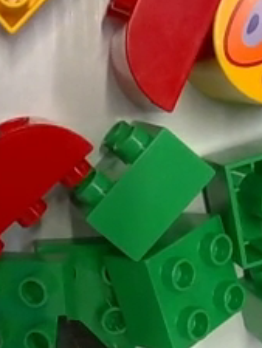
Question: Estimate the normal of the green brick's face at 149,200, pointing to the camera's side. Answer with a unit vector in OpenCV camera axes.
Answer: x=0.24, y=0.15, z=-0.96

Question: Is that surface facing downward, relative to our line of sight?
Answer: yes

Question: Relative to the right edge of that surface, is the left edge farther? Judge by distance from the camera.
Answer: no

